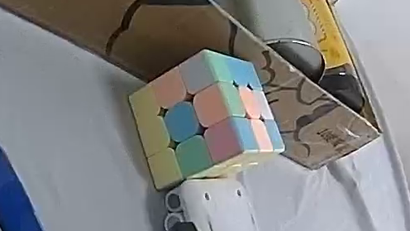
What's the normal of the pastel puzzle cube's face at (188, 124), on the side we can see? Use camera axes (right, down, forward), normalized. [-0.43, -0.06, -0.90]
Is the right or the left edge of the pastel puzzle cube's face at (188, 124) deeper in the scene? left
